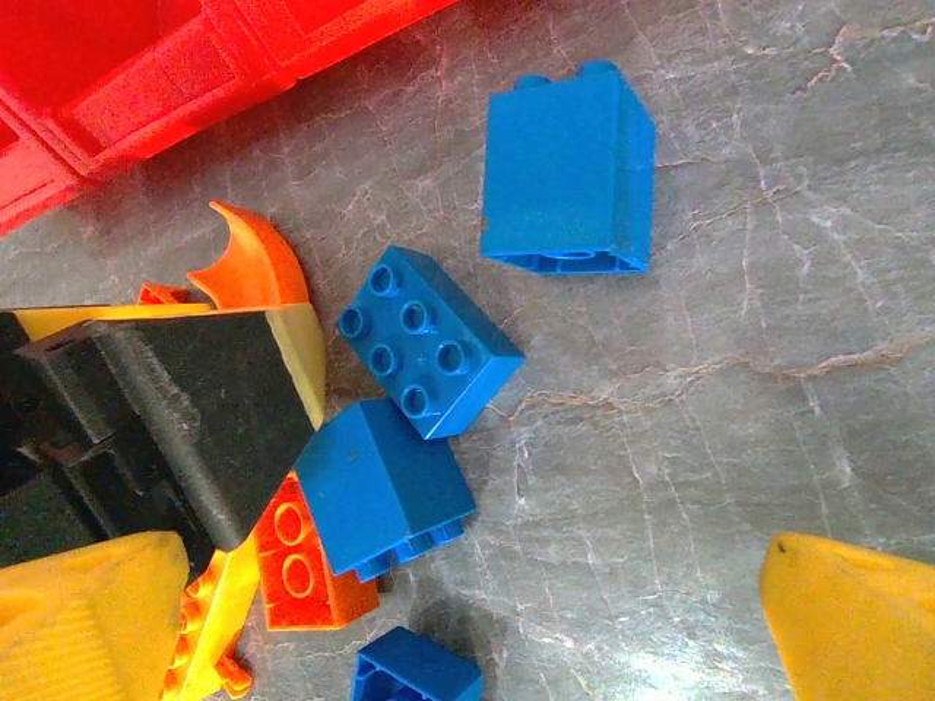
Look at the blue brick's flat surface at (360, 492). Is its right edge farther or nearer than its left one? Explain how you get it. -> Normal (right, down, forward): [-0.52, -0.03, -0.85]
Result: Nearer
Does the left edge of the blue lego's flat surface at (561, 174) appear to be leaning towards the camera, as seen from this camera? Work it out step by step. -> Normal (right, down, forward): [-0.52, -0.04, -0.85]
Result: No
